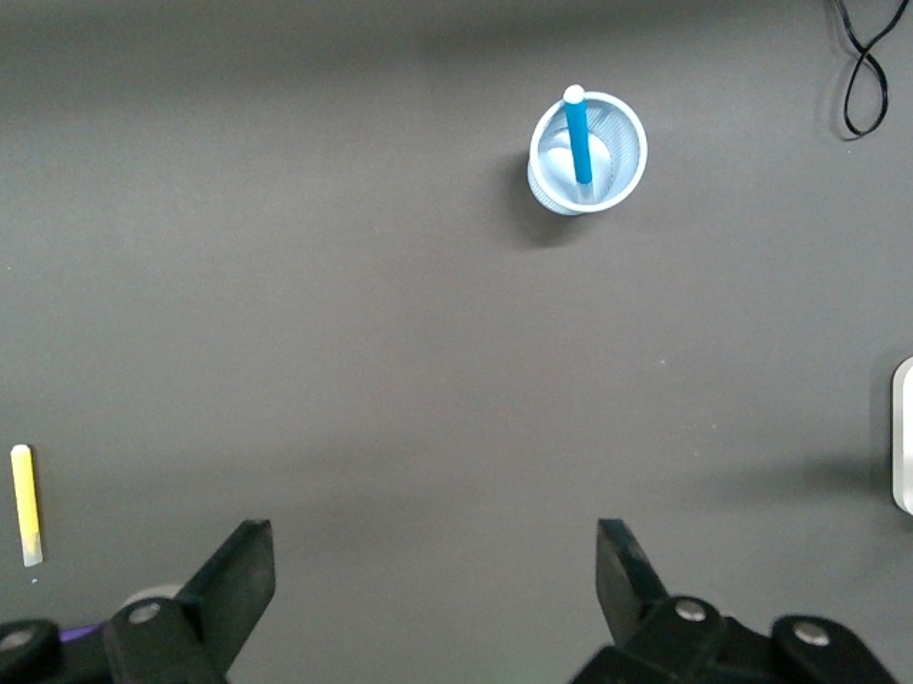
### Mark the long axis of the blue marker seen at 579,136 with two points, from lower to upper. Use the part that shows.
584,184 and 572,85

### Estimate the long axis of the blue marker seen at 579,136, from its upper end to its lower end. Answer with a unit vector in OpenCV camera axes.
x=0.28, y=0.40, z=0.87

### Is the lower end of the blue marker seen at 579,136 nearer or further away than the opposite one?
further away

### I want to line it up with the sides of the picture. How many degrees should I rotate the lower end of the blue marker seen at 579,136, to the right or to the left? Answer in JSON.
{"turn": "left", "degrees": 7}

